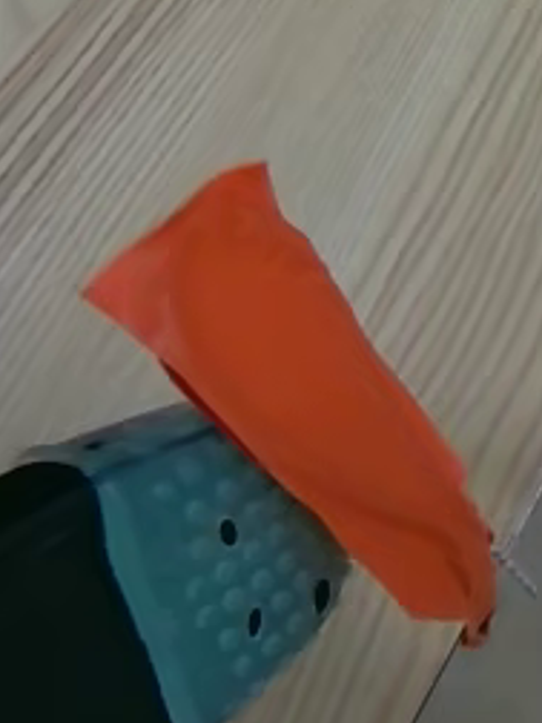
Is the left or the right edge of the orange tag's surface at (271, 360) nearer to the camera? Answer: Left.
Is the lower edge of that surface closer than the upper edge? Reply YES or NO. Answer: NO
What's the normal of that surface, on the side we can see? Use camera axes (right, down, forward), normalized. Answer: x=0.28, y=0.15, z=-0.95
